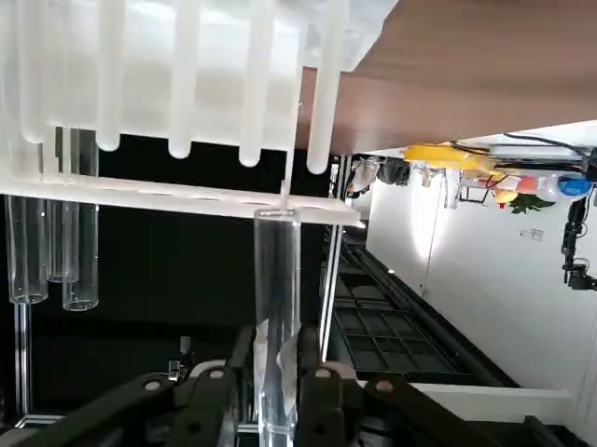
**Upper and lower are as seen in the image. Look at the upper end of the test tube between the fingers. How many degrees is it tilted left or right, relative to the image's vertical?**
Right by 1 deg.

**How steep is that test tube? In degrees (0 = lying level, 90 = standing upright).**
85 deg.

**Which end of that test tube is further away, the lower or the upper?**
The lower end.

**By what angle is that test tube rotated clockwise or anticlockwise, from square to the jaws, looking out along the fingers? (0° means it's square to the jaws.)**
Clockwise by 2 deg.

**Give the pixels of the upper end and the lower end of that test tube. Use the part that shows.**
279,209 and 273,446

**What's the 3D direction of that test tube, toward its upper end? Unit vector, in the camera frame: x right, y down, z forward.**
[0.03, -1.00, -0.08]

